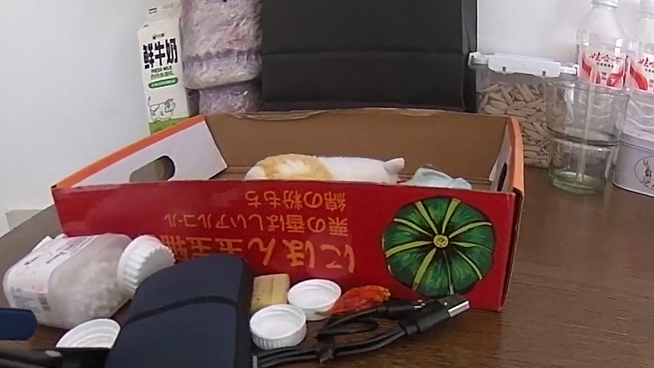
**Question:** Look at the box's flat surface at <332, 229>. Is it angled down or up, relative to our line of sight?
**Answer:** Down.

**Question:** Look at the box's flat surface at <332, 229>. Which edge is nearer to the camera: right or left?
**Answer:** Right.

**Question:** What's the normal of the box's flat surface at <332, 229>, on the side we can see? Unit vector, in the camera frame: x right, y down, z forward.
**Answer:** [-0.32, 0.36, -0.88]

